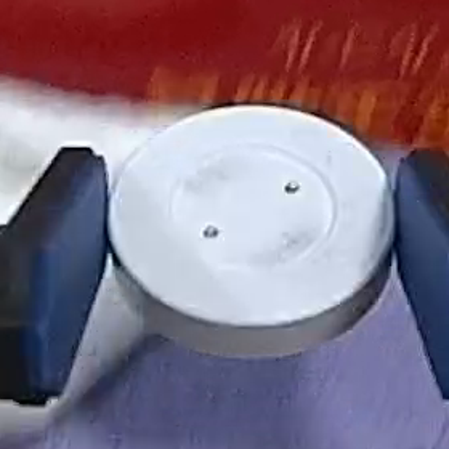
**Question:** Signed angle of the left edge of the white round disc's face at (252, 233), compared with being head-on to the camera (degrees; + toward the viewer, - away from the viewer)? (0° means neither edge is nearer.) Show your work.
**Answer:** Normal (right, down, forward): (-0.06, -0.58, -0.81)
Result: -3

